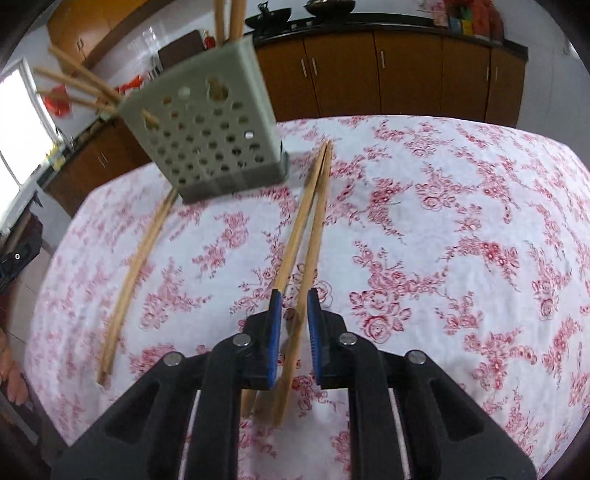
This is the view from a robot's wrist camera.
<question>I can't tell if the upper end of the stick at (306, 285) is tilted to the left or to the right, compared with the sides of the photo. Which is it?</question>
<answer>Right</answer>
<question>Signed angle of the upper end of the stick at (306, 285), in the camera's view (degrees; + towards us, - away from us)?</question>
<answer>-36</answer>
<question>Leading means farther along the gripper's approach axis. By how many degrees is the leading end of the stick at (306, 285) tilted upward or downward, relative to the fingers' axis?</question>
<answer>42° up</answer>
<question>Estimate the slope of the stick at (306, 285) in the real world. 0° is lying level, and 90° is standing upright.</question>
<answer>0°</answer>
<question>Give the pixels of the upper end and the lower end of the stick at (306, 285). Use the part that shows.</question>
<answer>(331, 142) and (275, 425)</answer>
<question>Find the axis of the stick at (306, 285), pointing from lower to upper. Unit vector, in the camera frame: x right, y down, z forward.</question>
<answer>[0.20, -0.81, 0.55]</answer>
